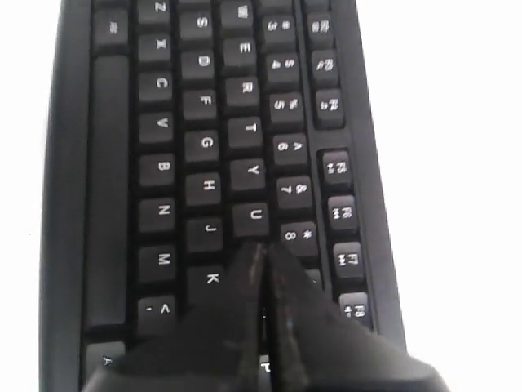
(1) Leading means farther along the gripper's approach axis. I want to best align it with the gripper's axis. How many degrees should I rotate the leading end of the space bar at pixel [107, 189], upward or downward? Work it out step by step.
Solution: Ends: upper [110, 55]; lower [104, 326]
Axis, lower to upper (right, down, forward): (-0.07, -0.97, 0.21)
Fingers: (-0.01, -0.39, 0.92)
Result: Turn it 55° down.
